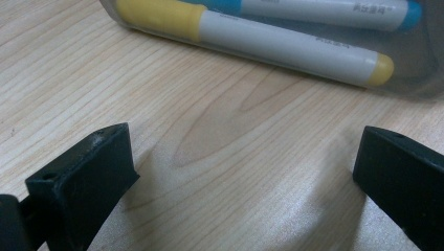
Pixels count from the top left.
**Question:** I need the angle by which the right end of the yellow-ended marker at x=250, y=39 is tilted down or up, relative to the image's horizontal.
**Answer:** Down by 13 degrees.

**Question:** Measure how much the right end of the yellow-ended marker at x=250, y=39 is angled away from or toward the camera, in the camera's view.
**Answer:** Toward by 6 degrees.

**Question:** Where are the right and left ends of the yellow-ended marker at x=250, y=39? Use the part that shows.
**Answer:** x=392, y=72 and x=114, y=9

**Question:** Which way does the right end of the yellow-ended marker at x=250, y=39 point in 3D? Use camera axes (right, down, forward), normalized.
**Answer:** [0.96, 0.26, -0.11]

